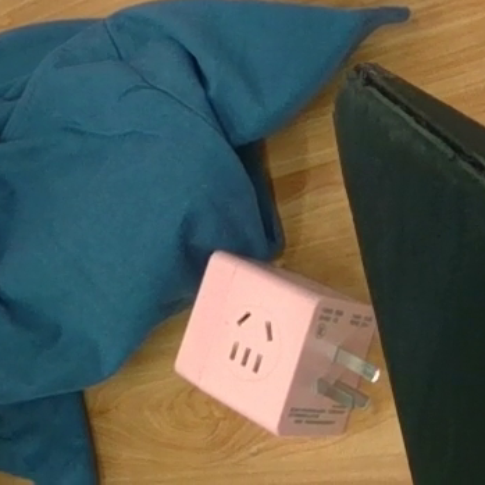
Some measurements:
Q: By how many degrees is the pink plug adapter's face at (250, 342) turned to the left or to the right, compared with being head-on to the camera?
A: Left by 32°
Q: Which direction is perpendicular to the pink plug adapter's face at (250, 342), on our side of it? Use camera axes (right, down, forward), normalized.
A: [-0.54, -0.13, -0.83]
